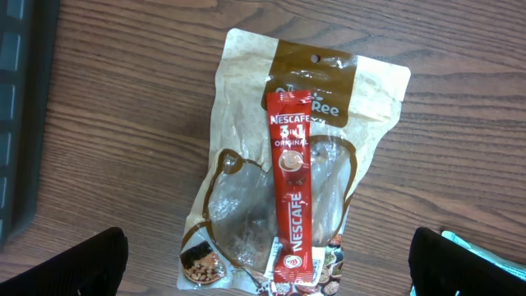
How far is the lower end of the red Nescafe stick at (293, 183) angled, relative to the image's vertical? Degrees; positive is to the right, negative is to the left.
4

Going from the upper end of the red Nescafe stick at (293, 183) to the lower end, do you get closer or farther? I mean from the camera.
farther

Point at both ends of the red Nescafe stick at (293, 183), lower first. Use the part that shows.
(299, 282) and (287, 91)

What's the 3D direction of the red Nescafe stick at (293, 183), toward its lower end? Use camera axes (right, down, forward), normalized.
[0.08, 0.99, 0.12]

